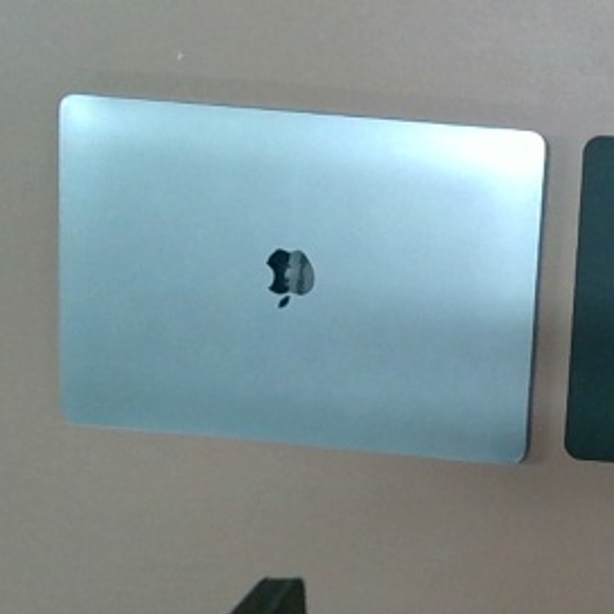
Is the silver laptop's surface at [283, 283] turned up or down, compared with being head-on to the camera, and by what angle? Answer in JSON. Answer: {"direction": "down", "degrees": 9}
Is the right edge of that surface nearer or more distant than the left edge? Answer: Nearer
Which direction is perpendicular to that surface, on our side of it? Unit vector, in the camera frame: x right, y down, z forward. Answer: [-0.37, 0.17, -0.91]
